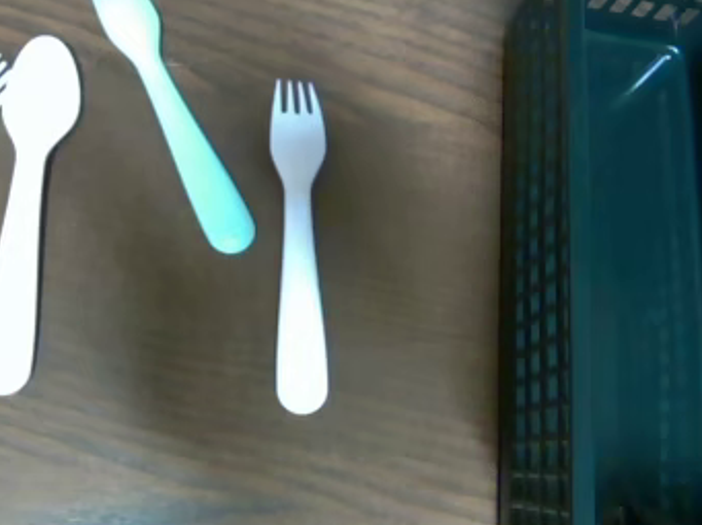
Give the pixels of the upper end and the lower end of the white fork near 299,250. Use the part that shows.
298,80 and 301,414
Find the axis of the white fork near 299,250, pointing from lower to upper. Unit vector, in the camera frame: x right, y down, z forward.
[-0.03, -0.96, 0.27]
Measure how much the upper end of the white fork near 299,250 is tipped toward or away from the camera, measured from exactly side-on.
18 degrees away from the camera.
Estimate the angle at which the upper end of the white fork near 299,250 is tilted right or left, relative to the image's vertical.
0 degrees.
